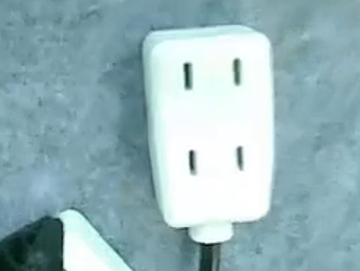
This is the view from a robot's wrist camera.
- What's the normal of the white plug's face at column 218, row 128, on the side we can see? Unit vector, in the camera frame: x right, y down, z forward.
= x=0.14, y=0.21, z=-0.97
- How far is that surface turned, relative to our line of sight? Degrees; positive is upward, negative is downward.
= -12
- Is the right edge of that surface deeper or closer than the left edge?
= Deeper
